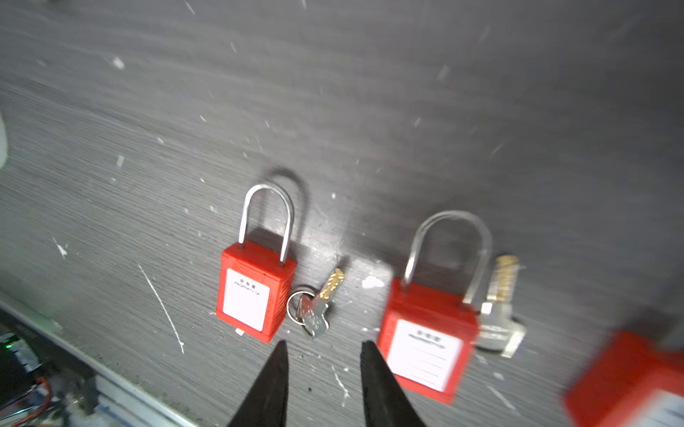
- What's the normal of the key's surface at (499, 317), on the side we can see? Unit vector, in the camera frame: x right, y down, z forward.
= [-0.23, 0.28, -0.93]
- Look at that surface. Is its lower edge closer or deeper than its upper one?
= deeper
